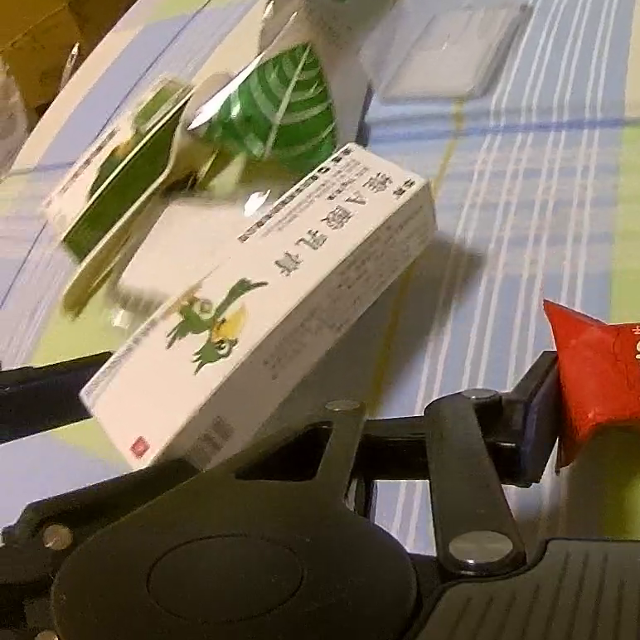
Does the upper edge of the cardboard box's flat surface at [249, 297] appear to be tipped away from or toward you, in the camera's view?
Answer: away
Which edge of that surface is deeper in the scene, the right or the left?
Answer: the left edge
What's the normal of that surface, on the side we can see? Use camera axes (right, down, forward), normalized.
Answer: (-0.33, -0.63, -0.70)
